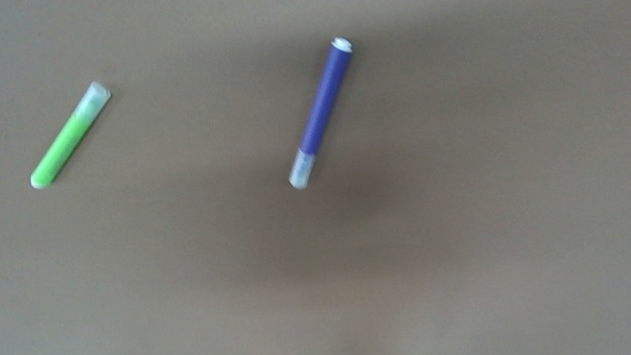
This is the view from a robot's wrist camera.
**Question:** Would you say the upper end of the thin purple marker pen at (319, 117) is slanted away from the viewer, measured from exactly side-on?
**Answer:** nope

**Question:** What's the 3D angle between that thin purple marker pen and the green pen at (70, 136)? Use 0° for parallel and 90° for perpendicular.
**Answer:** 27°

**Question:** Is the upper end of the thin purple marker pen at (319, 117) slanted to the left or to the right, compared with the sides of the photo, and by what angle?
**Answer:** 18° to the right

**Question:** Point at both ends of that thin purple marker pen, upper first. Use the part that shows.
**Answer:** (345, 39) and (295, 187)

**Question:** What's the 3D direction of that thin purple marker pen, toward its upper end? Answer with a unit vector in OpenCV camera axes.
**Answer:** (0.31, -0.84, -0.44)

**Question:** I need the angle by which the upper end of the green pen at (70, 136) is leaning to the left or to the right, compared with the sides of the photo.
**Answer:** 34° to the right

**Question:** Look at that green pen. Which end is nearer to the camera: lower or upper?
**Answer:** the upper end

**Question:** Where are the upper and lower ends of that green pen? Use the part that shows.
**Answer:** (104, 86) and (35, 188)

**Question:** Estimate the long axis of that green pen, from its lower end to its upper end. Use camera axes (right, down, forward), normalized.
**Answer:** (0.71, -0.62, -0.34)

